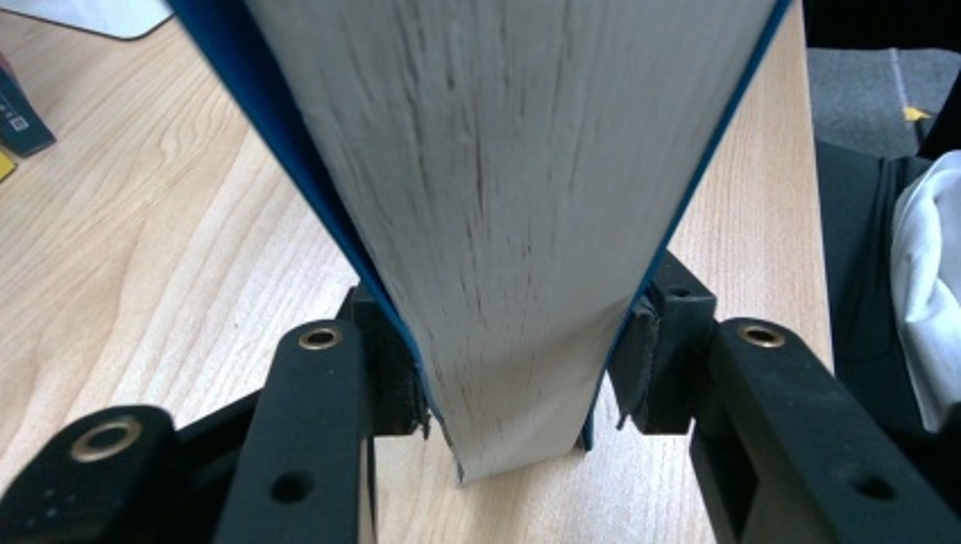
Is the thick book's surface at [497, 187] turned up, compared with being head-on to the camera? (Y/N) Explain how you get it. Normal (right, down, forward): [0.18, 0.75, -0.64]
Result: N
